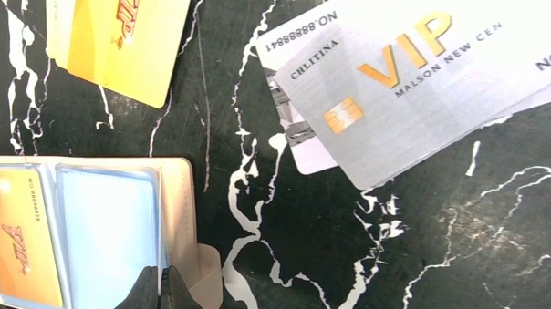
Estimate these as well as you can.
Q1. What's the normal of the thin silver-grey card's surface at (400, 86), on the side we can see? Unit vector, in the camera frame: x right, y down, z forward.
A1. x=-0.22, y=0.20, z=-0.96

